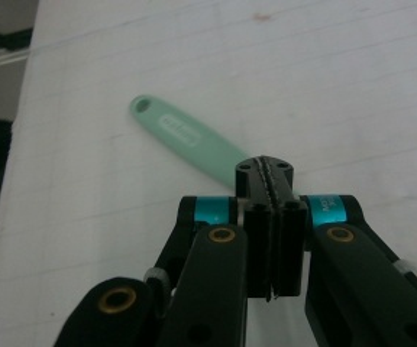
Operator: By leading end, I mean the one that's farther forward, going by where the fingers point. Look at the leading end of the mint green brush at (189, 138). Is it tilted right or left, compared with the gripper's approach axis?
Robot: Left.
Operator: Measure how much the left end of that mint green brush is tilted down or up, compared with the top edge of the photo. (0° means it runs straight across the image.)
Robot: 34° up.
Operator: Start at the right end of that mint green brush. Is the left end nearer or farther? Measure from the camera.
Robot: Farther.
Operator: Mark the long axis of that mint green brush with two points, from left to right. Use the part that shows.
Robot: (133, 100) and (242, 174)
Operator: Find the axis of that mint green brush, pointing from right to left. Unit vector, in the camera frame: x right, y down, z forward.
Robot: x=-0.72, y=-0.53, z=0.45
